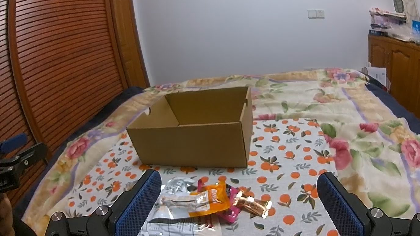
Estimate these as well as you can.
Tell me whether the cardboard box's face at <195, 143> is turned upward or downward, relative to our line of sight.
Down.
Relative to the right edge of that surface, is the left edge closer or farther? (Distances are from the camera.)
Farther.
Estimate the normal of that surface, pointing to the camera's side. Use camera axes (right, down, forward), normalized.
[-0.24, 0.50, -0.83]
